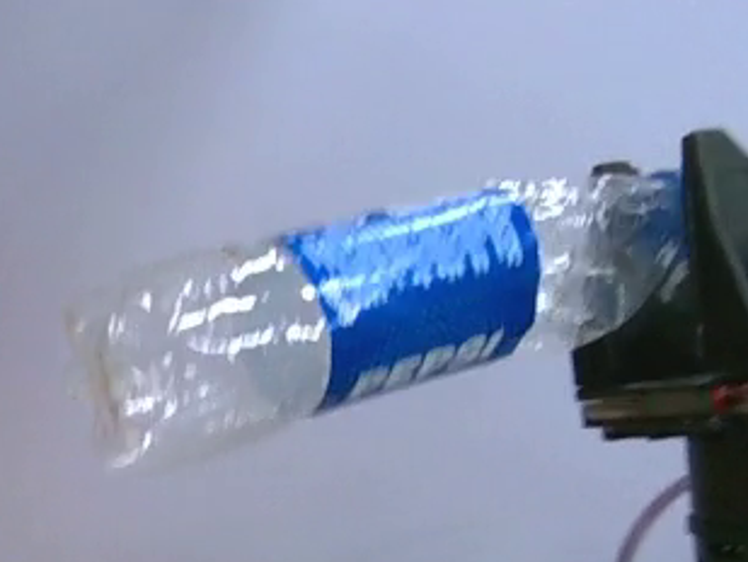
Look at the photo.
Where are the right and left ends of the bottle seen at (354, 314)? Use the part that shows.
(688, 224) and (83, 387)
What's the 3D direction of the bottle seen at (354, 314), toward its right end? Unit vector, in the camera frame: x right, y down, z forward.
x=0.81, y=-0.19, z=0.56
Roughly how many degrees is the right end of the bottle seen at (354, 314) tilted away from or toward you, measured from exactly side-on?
35 degrees away.
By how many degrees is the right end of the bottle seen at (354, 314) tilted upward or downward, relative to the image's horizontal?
15 degrees up.
